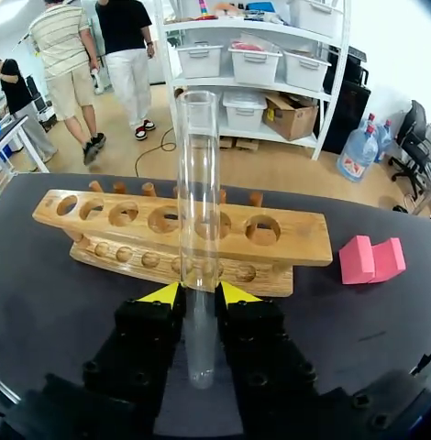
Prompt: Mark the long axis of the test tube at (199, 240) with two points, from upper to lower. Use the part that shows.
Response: (200, 91) and (200, 388)

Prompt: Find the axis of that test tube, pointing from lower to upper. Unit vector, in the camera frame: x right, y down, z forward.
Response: x=0.00, y=-1.00, z=0.05

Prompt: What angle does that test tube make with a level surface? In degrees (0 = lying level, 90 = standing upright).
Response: 29°

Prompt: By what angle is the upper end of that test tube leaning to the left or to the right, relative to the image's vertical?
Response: 0°

